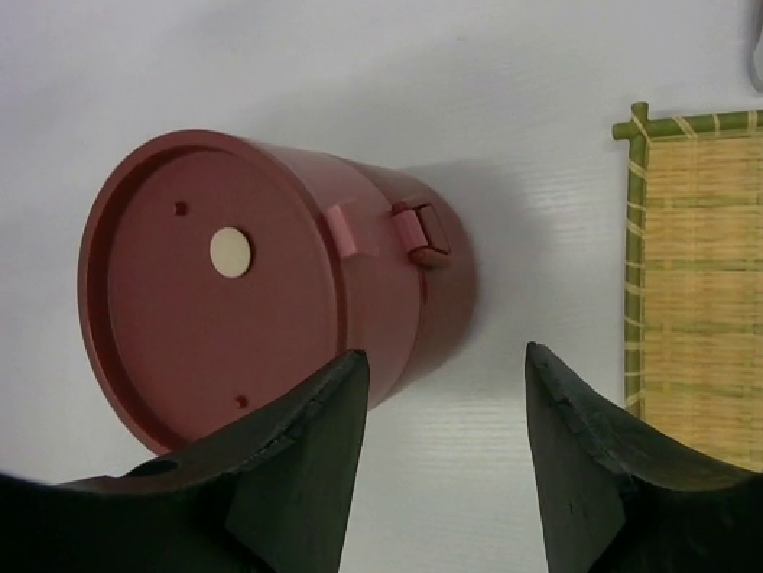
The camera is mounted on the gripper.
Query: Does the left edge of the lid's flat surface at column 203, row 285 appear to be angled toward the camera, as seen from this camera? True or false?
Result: false
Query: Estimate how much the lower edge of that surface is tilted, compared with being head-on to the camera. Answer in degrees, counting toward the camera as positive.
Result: -8
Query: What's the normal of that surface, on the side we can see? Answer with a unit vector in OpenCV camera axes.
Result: x=-0.51, y=0.10, z=-0.85
